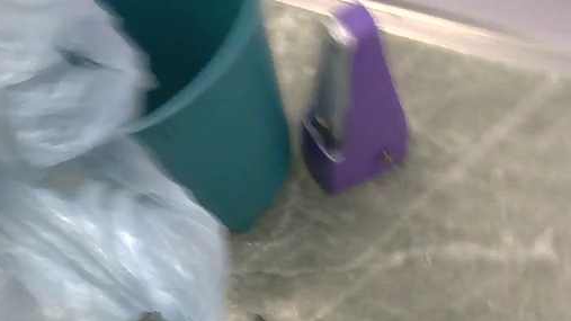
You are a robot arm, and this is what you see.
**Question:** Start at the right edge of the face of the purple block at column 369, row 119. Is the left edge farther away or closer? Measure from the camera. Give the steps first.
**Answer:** Normal (right, down, forward): (0.43, 0.64, -0.64)
Result: Closer.

